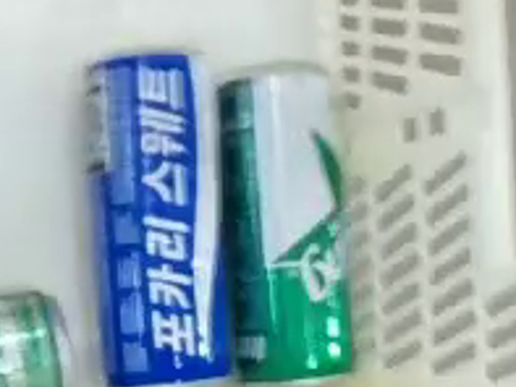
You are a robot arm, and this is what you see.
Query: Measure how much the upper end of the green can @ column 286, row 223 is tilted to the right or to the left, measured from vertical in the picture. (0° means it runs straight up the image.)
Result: to the left by 4°
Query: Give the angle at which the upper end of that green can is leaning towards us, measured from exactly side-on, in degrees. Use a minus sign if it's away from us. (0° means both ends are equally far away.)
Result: -2
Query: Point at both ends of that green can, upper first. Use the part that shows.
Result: column 277, row 65 and column 297, row 381
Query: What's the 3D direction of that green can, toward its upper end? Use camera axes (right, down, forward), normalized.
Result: [-0.06, -1.00, 0.07]
